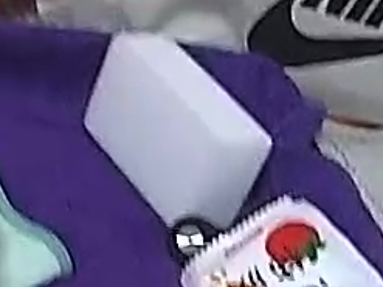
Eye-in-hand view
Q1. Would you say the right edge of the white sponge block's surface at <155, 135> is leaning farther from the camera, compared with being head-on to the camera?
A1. no

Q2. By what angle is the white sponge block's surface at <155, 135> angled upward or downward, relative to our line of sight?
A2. 4° down

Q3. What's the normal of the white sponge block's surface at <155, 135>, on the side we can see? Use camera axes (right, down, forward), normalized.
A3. [-0.71, 0.05, -0.71]

